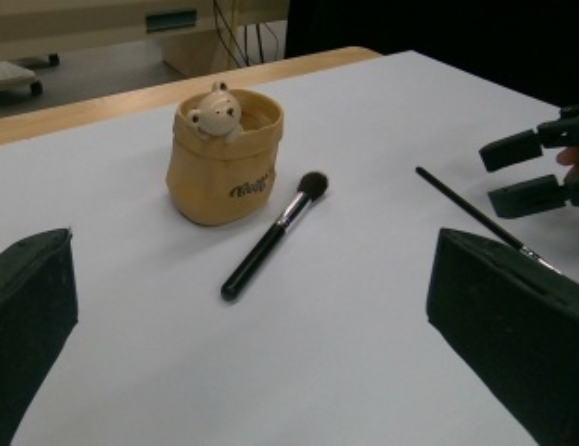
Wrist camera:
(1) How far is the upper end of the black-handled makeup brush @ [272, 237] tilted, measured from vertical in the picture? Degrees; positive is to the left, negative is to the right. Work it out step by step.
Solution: Ends: upper [322, 174]; lower [224, 298]
Result: -38
